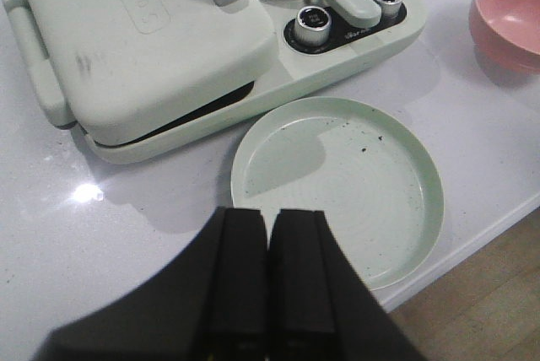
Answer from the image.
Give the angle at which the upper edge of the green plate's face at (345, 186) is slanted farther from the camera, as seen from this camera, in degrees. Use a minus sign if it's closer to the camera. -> 26
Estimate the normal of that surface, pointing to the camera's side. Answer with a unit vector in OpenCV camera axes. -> [0.06, -0.44, -0.90]
